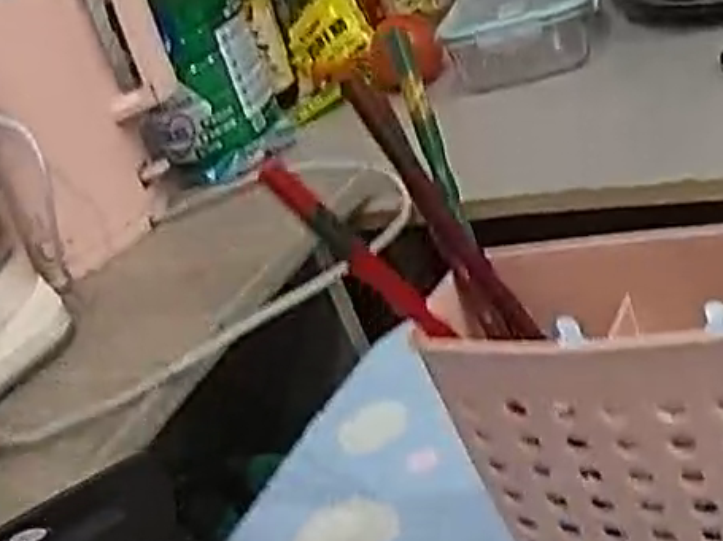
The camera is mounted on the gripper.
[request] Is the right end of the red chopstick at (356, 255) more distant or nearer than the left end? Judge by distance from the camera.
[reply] more distant
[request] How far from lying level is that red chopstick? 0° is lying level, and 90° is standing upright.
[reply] 68°
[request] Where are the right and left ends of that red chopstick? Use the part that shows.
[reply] (453, 346) and (263, 162)
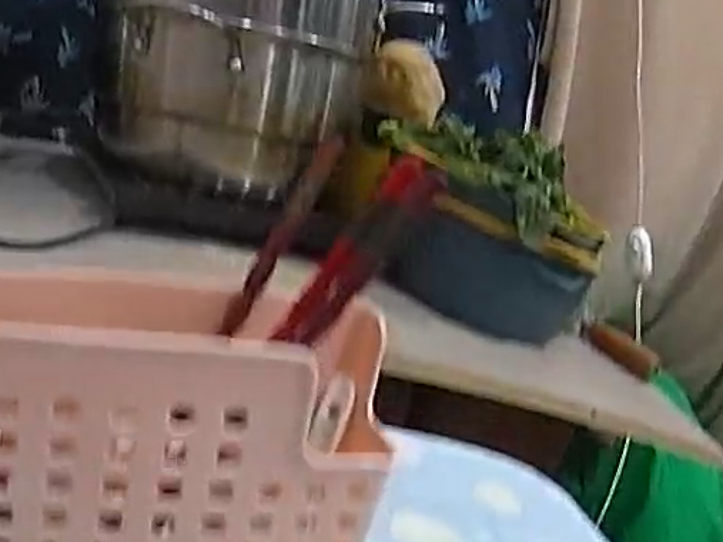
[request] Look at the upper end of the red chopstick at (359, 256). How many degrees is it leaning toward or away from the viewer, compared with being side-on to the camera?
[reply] away from the viewer by 3°
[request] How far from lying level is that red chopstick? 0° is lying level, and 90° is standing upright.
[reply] 62°
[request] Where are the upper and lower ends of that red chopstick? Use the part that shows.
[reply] (431, 162) and (285, 350)
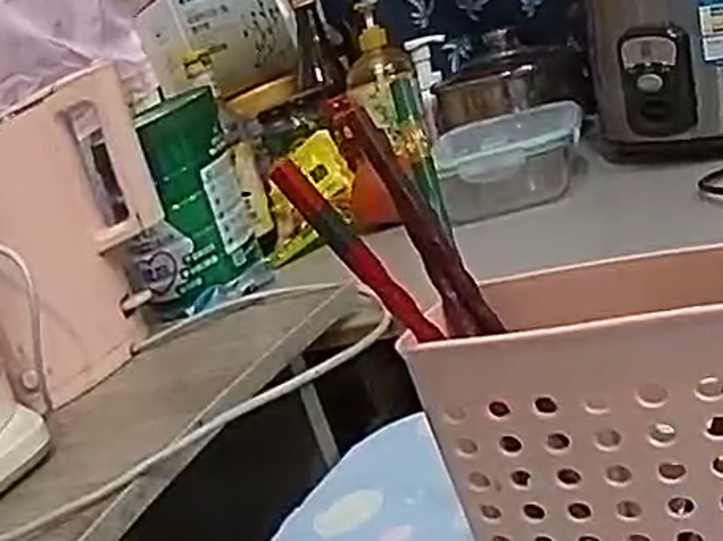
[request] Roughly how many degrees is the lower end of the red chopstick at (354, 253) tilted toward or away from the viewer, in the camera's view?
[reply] away from the viewer by 16°
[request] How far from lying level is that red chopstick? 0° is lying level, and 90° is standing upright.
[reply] 68°
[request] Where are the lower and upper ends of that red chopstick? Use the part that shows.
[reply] (436, 346) and (275, 161)
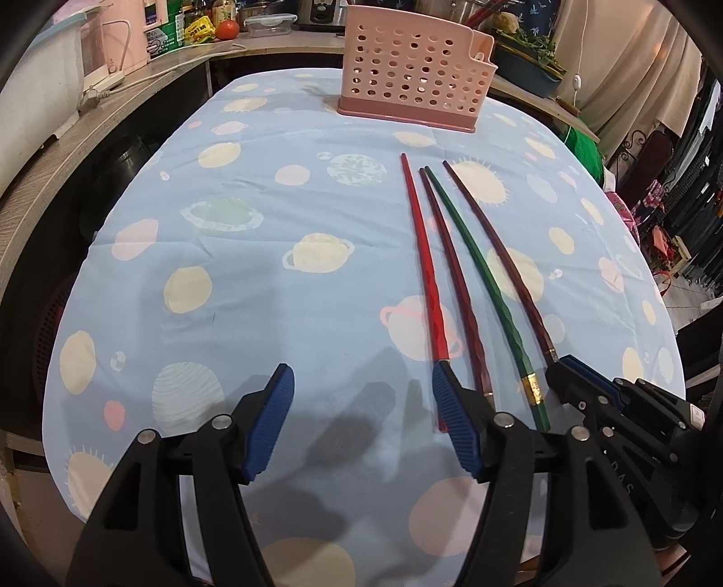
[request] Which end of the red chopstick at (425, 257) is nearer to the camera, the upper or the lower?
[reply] the lower end
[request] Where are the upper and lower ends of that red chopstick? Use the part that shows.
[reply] (403, 154) and (440, 361)
